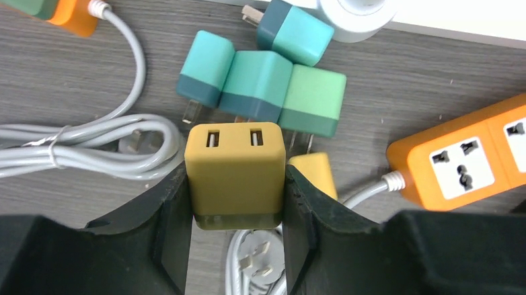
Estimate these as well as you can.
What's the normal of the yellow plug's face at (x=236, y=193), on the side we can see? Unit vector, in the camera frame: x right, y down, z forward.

x=0.05, y=0.54, z=-0.84

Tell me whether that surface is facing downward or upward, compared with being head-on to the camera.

Down.

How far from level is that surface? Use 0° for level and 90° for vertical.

28 deg.

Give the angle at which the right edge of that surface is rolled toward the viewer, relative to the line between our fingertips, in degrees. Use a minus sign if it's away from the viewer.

1

